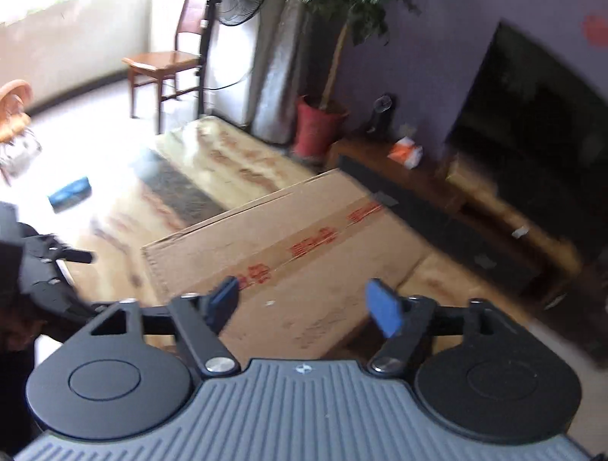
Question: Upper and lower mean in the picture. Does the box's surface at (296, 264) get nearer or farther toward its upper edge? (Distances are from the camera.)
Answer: farther

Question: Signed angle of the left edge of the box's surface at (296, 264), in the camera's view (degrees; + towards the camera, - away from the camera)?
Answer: 14

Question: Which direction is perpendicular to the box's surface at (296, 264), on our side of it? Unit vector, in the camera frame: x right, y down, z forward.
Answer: [0.23, -0.64, -0.74]

